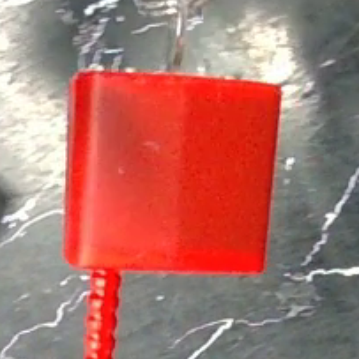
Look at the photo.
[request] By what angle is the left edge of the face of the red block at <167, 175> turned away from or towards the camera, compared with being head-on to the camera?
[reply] towards the camera by 9 deg
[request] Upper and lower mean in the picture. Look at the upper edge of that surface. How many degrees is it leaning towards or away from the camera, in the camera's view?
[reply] towards the camera by 2 deg
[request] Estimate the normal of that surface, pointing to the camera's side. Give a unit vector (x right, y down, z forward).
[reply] [0.17, 0.03, -0.98]
